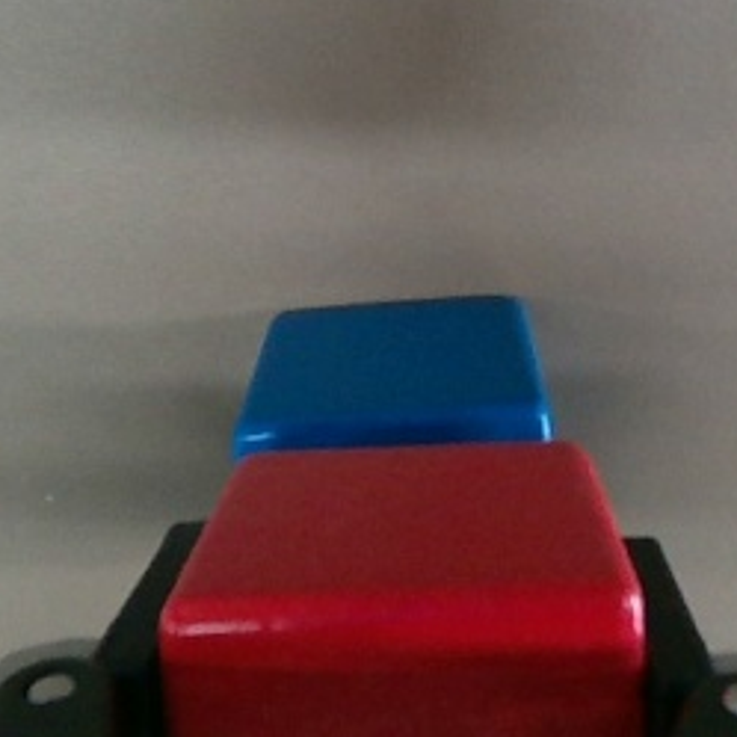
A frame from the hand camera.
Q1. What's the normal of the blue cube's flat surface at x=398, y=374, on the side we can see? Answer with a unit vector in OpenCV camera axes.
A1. x=-0.06, y=-0.90, z=-0.43

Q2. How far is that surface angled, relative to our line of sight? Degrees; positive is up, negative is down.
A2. 64

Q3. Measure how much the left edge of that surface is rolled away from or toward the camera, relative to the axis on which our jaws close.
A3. 1 deg away.

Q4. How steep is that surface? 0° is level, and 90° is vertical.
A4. 89 deg.

